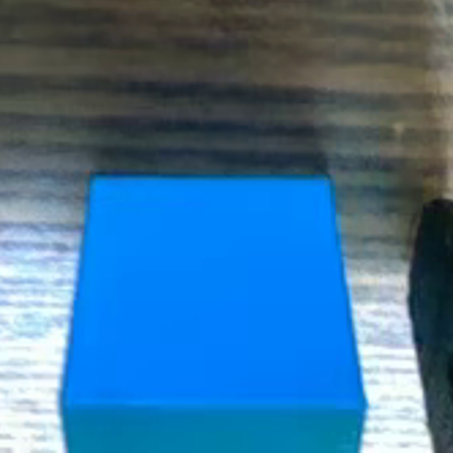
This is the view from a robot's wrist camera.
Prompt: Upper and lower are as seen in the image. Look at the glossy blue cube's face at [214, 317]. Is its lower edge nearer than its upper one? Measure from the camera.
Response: yep

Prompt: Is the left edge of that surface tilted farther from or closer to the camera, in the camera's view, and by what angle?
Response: 2 deg closer

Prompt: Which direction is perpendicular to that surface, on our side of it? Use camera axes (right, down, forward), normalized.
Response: (0.03, -0.66, -0.75)

